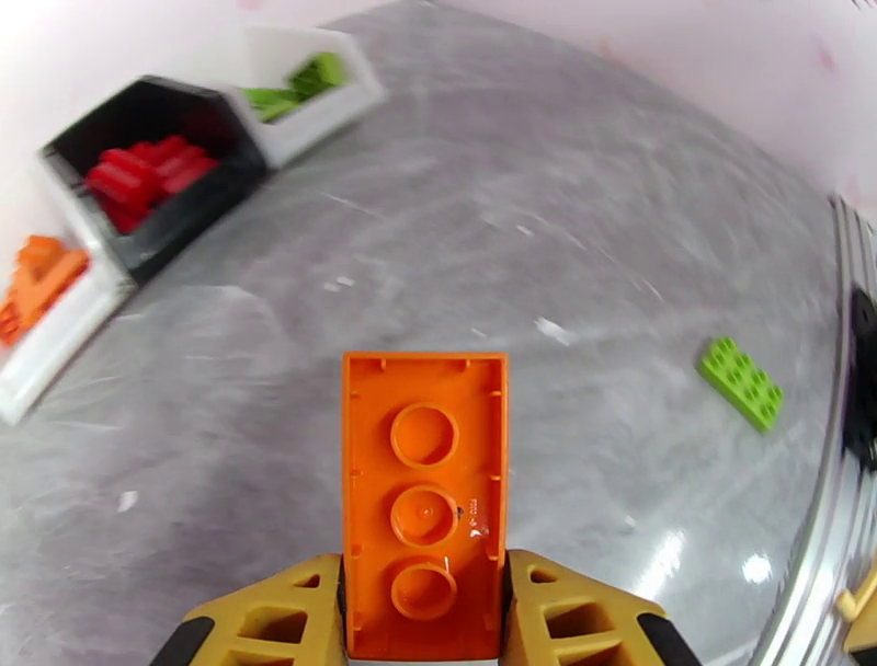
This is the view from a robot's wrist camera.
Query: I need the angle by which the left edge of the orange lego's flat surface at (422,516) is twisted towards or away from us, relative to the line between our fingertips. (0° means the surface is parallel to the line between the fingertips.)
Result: towards by 2°
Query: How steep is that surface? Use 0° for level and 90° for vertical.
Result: 17°
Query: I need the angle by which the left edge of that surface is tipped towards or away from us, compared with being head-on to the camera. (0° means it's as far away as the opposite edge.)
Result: towards by 3°
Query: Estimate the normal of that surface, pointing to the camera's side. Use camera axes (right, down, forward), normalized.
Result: x=0.08, y=-0.27, z=-0.96
